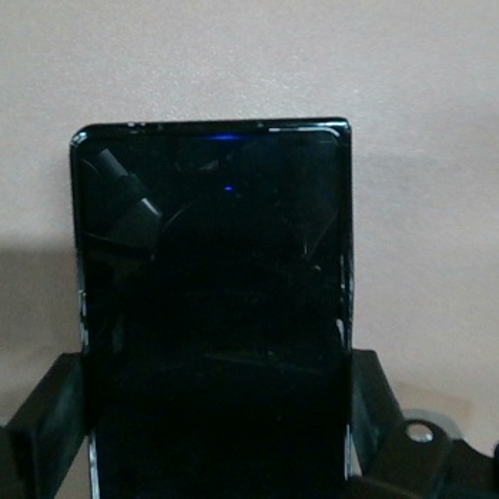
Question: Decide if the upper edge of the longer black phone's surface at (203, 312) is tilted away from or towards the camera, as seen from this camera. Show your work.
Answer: Normal (right, down, forward): (-0.01, 0.24, -0.97)
Result: towards

